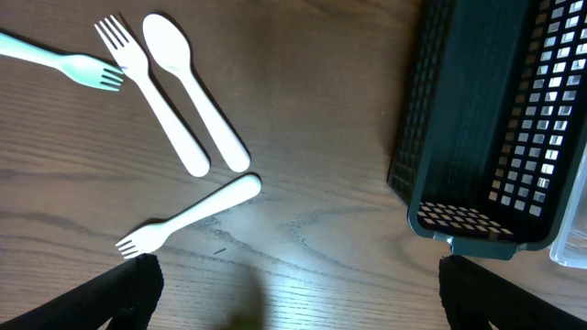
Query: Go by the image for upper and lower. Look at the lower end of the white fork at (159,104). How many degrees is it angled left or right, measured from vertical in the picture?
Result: 32° right.
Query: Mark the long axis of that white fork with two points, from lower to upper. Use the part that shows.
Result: (203,175) and (105,18)
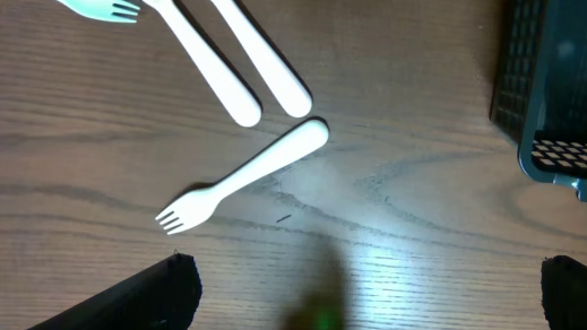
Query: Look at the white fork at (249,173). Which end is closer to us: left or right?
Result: Right.
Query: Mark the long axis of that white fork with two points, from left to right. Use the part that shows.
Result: (162,228) and (325,125)
